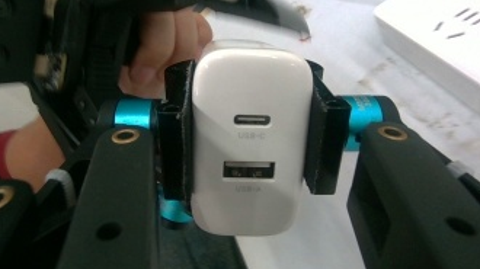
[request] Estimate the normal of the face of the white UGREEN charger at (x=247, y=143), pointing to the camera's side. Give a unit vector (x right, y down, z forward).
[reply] x=0.06, y=0.30, z=-0.95
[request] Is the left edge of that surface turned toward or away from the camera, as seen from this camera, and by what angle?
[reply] 5 degrees toward
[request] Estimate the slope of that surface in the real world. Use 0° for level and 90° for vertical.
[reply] 65 degrees
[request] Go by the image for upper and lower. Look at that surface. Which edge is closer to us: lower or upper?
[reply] upper
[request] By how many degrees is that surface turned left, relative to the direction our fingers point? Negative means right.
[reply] 1
